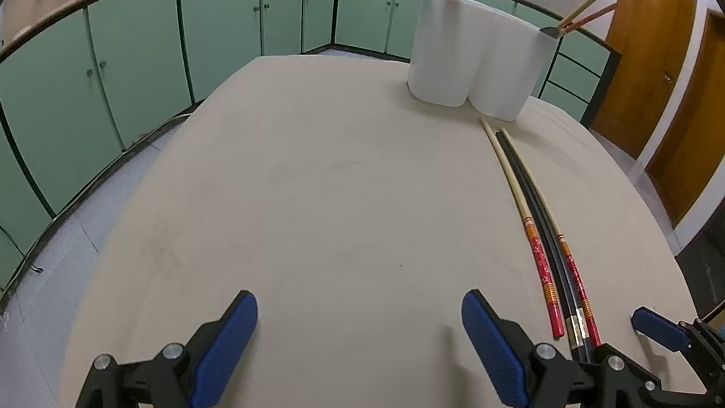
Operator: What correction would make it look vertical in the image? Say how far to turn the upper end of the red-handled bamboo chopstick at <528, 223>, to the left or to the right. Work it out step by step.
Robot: Ends: upper <480, 115>; lower <559, 338>
Result: Turn it to the right by 19°
